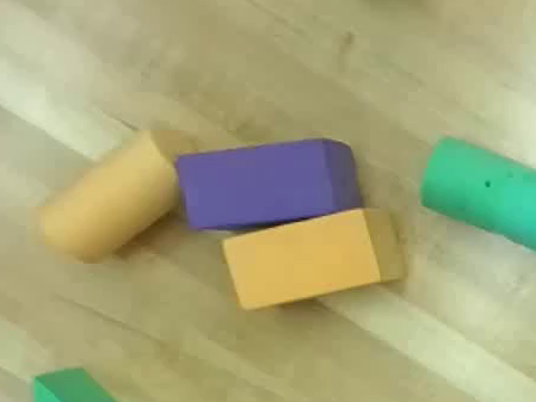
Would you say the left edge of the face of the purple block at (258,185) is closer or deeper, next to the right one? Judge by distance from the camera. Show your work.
Normal (right, down, forward): [-0.41, -0.06, -0.91]
Result: Deeper.
